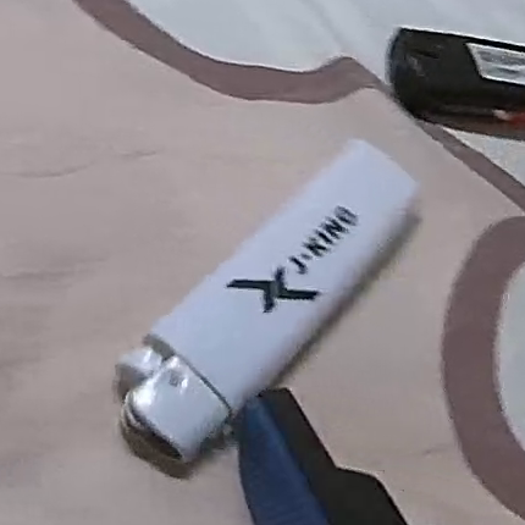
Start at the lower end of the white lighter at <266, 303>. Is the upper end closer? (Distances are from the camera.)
no
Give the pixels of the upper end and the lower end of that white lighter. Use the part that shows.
<397, 164> and <128, 435>
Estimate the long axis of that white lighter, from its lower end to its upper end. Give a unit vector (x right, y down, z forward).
[0.60, -0.57, 0.55]
